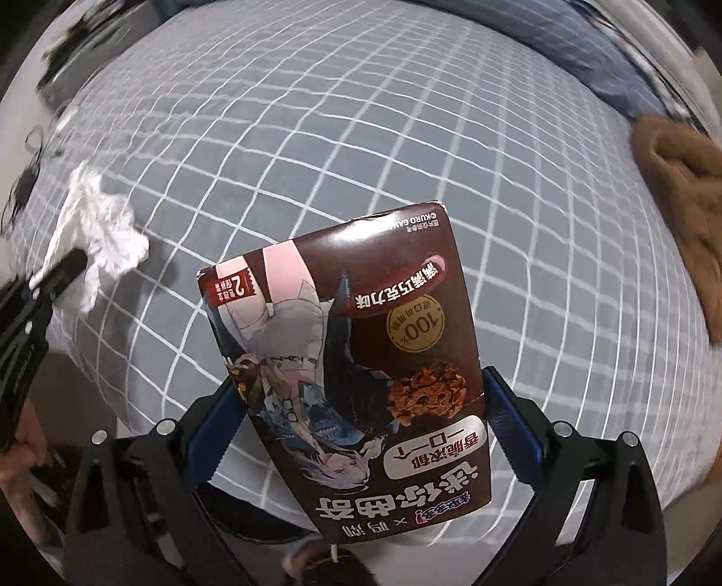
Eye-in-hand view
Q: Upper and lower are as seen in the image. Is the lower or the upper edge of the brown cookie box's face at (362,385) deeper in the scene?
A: The lower edge
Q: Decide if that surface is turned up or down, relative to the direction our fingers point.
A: Up
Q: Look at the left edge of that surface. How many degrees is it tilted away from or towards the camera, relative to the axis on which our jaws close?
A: 2 degrees towards the camera
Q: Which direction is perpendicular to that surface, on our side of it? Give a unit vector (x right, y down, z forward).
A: [0.02, 0.08, -1.00]
